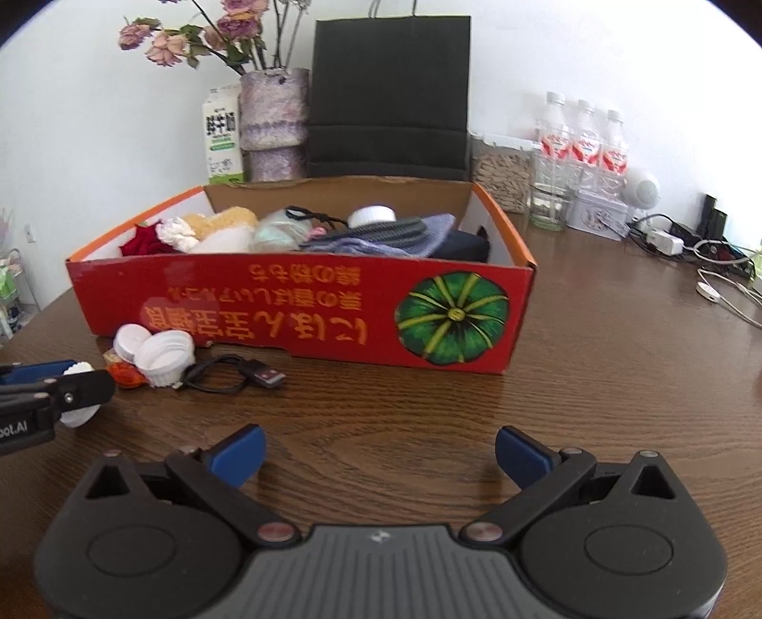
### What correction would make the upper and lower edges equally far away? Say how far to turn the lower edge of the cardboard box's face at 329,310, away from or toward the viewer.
turn it toward the viewer by 34 degrees

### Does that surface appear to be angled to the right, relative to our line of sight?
no

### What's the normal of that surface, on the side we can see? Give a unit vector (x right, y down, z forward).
(-0.11, 0.55, -0.83)

